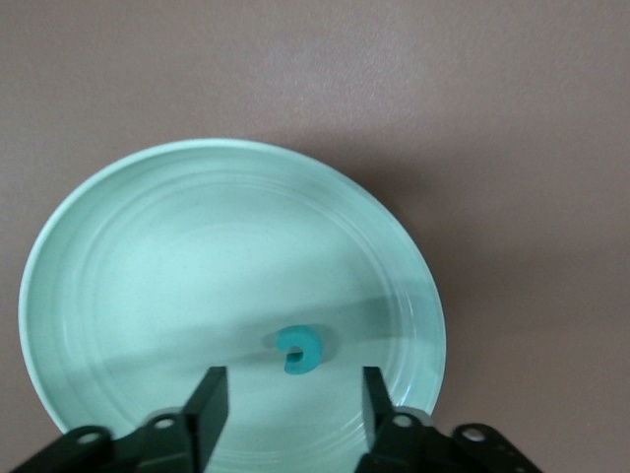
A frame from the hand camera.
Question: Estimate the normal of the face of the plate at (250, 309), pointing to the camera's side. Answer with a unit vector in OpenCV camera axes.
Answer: [-0.03, 0.25, -0.97]

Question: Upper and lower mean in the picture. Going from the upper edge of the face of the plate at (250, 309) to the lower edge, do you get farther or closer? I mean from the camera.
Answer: Farther

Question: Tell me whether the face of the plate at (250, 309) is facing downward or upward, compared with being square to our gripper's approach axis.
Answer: Downward

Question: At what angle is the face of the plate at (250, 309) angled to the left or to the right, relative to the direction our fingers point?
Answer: 1 degree to the left

